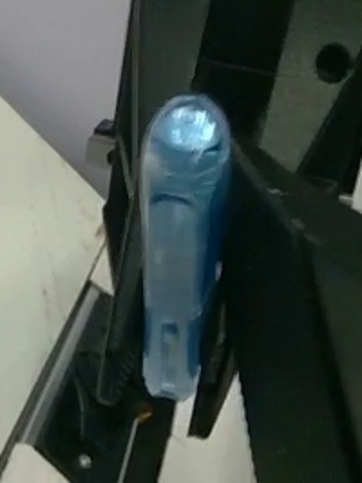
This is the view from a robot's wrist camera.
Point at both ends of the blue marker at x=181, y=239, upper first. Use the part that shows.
x=194, y=94 and x=166, y=398
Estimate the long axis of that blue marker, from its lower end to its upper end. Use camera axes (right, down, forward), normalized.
(0.07, -0.70, -0.72)
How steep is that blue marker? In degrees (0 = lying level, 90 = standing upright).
49°
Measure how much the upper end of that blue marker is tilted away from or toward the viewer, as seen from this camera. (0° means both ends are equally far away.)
Toward by 48°
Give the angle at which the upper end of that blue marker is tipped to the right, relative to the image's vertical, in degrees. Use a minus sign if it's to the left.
5
